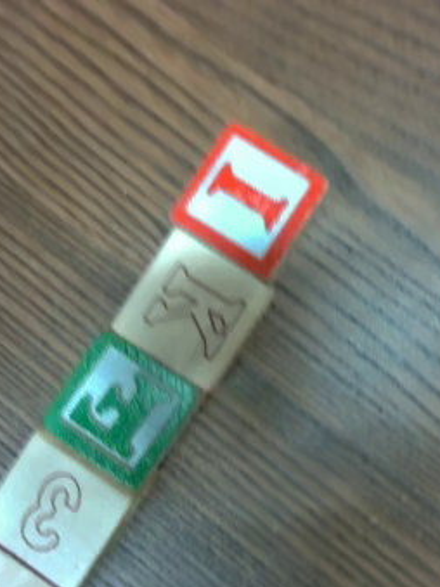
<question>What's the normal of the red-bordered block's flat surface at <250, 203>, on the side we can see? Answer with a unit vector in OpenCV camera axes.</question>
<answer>(-0.09, -0.09, -0.99)</answer>
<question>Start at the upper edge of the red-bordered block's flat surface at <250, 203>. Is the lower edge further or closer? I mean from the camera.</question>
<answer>Closer</answer>
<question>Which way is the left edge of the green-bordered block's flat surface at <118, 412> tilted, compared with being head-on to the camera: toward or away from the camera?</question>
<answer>Away</answer>
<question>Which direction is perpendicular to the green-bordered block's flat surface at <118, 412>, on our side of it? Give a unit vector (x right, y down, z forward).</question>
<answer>(-0.09, -0.08, -0.99)</answer>
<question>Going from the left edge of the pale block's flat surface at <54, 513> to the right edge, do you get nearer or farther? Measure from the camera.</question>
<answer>Nearer</answer>
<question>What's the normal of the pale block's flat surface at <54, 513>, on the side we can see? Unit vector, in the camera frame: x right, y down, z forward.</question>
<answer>(-0.09, -0.07, -0.99)</answer>
